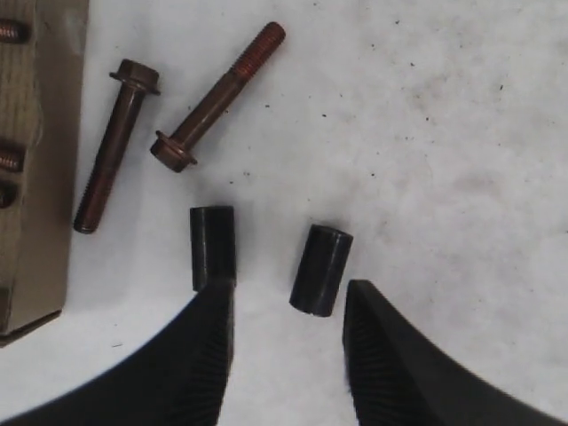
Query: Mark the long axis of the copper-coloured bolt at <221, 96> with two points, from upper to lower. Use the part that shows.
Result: <281, 26> and <163, 163>
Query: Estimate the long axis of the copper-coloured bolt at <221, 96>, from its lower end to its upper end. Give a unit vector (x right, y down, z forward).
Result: [0.65, -0.76, 0.00]
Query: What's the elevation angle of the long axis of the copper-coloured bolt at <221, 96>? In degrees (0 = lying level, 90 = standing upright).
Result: 3°
